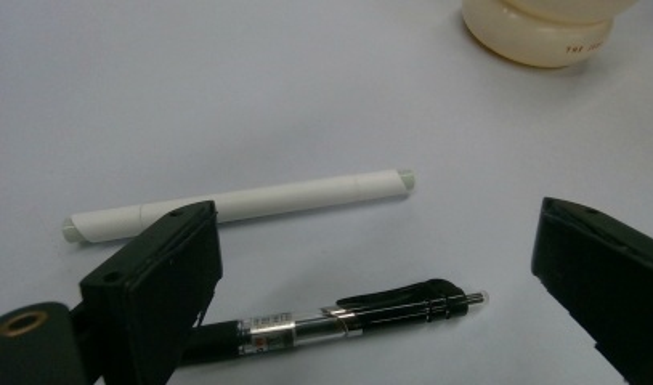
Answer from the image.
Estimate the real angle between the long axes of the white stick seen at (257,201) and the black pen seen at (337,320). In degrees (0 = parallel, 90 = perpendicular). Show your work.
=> Ends: right (415,183); left (61,224)
Axis, left to right (right, down, forward): (0.98, -0.11, 0.18)
Other ends: right (482,286); left (181,354)
Other axis, left to right: (0.97, -0.13, 0.19)
Result: 1°
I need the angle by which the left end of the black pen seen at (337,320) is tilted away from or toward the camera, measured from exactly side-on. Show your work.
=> Ends: left (181,354); right (482,286)
Axis, right to left (right, down, forward): (-0.97, 0.13, -0.19)
Result: 11° toward
